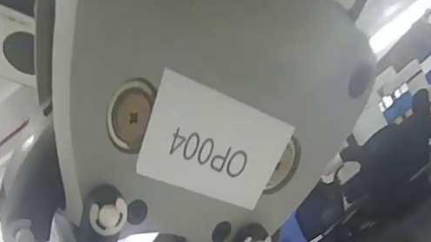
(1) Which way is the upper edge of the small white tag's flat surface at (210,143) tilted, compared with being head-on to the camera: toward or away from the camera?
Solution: toward the camera
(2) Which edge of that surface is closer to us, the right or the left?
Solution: the left edge
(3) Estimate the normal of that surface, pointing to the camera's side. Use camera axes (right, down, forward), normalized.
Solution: x=0.42, y=0.25, z=-0.87
